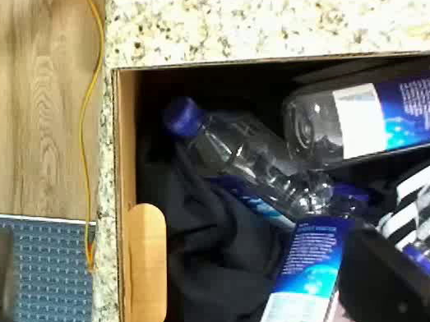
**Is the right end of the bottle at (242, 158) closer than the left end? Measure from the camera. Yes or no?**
No.

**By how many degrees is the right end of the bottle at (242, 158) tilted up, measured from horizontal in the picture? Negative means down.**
-34

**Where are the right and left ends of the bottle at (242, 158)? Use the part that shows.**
(322, 211) and (166, 107)

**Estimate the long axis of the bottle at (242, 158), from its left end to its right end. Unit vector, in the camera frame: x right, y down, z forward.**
x=0.72, y=0.49, z=0.48

